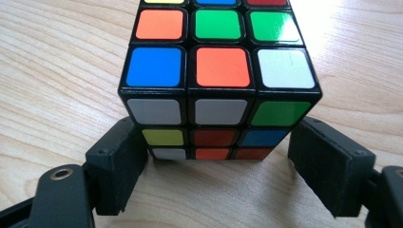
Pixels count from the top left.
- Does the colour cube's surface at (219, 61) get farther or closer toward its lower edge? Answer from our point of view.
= closer
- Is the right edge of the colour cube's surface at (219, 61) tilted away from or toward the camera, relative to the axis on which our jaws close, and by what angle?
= 0 degrees
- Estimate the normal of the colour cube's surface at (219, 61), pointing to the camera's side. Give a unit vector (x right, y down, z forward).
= [0.02, -0.45, -0.89]
